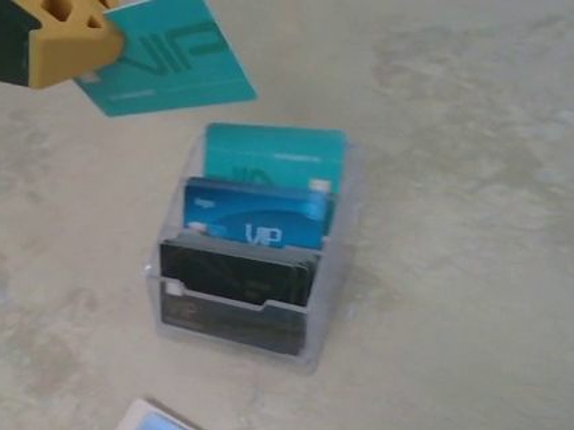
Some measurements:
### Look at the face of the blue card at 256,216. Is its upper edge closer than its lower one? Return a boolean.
True

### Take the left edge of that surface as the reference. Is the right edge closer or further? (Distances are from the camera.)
Closer.

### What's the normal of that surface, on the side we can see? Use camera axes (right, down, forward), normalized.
(-0.33, 0.13, -0.94)

